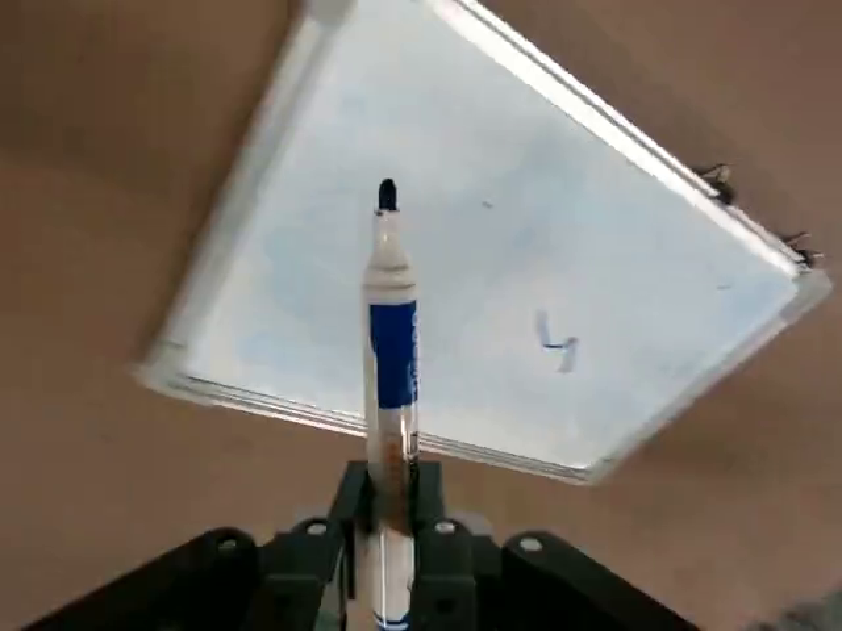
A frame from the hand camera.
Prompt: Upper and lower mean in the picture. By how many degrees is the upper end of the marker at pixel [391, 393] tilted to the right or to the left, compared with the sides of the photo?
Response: 1 degree left

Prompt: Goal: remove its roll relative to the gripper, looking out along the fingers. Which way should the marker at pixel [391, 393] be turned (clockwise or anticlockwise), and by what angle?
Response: 0 degrees

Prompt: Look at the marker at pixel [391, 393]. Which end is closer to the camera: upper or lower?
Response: Upper

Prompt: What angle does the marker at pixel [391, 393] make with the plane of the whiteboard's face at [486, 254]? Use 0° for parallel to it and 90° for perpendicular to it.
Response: 26 degrees

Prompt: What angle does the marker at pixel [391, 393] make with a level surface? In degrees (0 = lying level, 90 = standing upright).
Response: 26 degrees

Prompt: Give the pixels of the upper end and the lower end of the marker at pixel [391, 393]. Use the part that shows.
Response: [387, 179] and [395, 630]

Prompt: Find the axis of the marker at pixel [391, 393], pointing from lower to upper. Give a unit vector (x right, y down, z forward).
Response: x=0.00, y=-0.98, z=-0.22

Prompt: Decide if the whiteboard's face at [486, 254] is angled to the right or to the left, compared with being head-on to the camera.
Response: Right

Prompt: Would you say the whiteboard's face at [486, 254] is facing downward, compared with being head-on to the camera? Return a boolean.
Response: True

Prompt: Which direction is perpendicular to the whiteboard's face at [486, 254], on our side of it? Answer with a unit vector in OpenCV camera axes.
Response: x=0.20, y=0.62, z=-0.76

